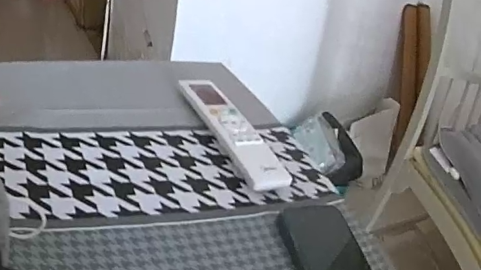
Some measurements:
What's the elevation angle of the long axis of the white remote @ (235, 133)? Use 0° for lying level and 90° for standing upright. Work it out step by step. Ends: upper (186, 74); lower (279, 195)
Axis, lower to upper (right, down, forward): [-0.49, -0.56, 0.67]
Up: [0.30, -0.83, -0.47]
Result: 0°
